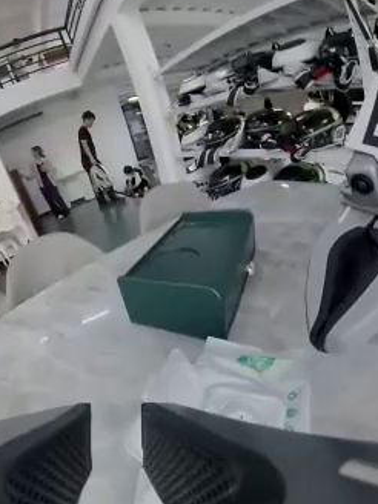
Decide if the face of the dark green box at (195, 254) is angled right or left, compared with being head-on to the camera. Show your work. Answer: Normal (right, down, forward): (-0.12, -0.89, -0.44)
Result: Left.
